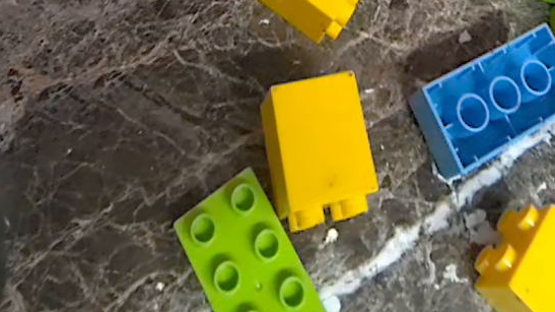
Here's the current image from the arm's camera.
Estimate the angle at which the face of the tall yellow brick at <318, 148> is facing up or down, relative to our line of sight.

8° up.

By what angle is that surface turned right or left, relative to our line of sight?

11° right.

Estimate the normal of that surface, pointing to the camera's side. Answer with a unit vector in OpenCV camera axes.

[0.14, -0.13, -0.98]

